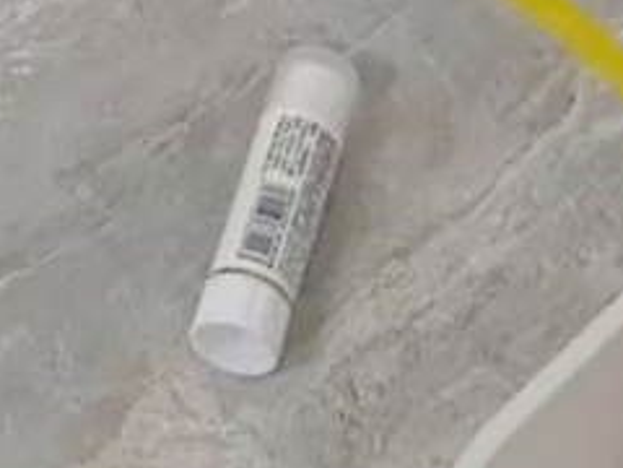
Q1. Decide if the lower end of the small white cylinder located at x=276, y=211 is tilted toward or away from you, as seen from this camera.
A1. Toward

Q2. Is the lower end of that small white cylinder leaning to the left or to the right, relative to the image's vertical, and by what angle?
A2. 17° left

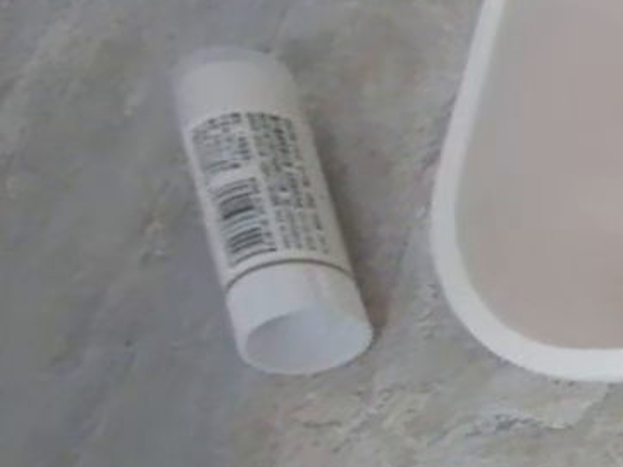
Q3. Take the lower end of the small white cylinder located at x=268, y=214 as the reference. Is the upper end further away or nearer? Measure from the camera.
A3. Further away

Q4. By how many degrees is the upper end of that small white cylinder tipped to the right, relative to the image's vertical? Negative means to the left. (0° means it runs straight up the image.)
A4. -17

